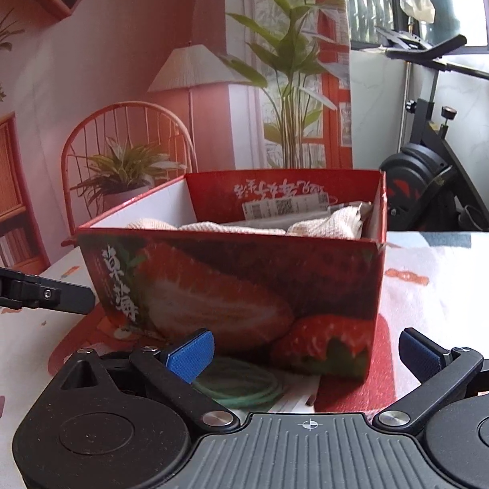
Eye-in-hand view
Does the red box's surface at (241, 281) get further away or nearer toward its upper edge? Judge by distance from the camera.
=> Nearer
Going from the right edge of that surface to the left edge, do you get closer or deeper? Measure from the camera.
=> Deeper
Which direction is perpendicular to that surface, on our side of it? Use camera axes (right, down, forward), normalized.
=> [-0.42, 0.43, -0.80]
